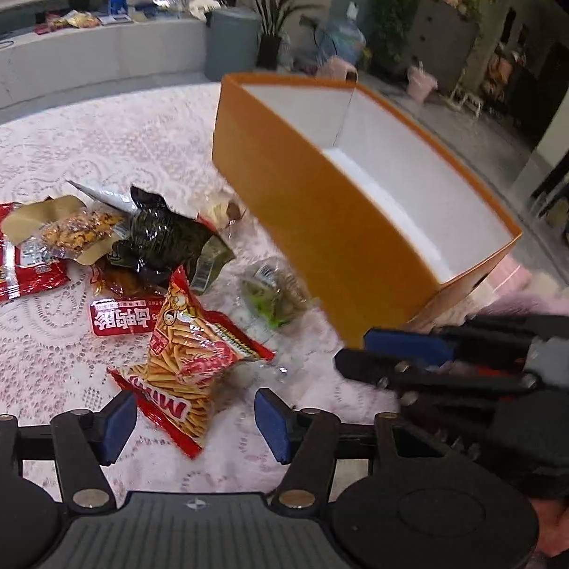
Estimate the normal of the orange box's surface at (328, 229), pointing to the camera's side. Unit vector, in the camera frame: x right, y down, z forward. (-0.80, 0.24, -0.55)
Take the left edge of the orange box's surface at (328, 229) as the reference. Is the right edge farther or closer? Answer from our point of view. closer
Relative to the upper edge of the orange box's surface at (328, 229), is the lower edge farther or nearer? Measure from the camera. farther
